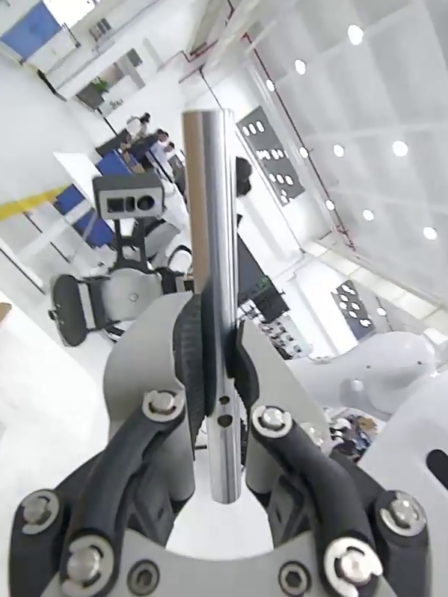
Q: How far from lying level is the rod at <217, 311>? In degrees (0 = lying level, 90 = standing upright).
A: 32°
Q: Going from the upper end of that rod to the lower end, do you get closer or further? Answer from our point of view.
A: further
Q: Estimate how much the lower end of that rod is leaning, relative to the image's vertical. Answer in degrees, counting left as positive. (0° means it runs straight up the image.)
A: -3
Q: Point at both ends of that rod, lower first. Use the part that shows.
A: <227, 503> and <207, 110>
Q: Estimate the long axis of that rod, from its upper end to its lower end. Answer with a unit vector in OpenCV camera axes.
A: [0.04, 0.96, 0.27]
